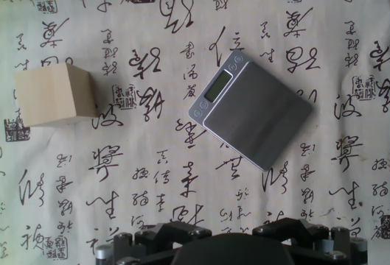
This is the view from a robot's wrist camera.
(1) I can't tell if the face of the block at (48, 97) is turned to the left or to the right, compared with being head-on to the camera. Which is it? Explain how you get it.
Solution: Normal (right, down, forward): (-0.12, 0.01, -0.99)
Result: Left
